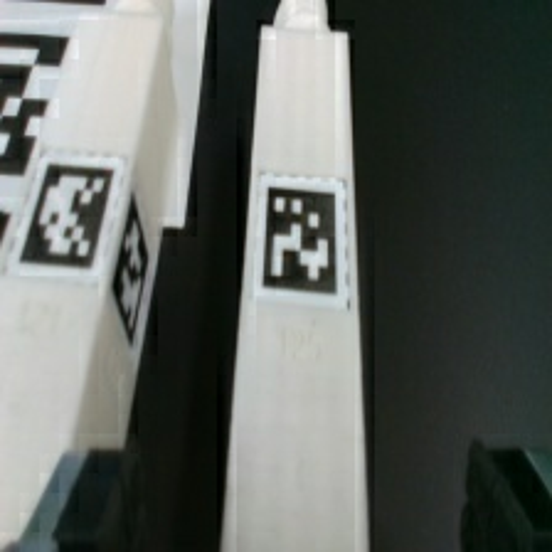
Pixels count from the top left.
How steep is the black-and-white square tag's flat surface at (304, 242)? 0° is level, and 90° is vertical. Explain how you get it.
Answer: Normal (right, down, forward): [0.00, -0.57, -0.82]
Up: [0.02, -0.56, -0.83]
Result: 1°
